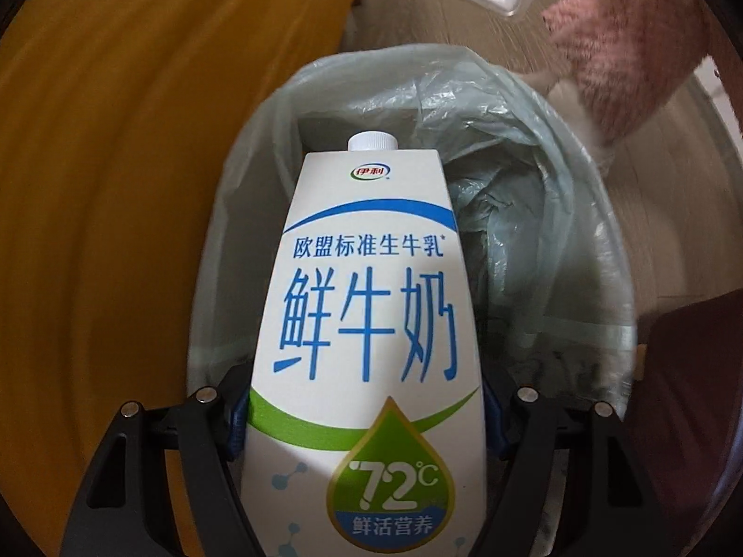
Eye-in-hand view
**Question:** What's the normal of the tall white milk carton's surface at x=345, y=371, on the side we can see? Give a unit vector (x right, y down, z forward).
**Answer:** (-0.08, -0.56, -0.83)

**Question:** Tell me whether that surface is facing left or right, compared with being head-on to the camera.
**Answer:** Left

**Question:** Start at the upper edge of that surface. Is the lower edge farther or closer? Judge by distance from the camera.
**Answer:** Closer

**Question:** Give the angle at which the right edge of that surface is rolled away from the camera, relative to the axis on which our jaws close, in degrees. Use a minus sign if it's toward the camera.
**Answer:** -6

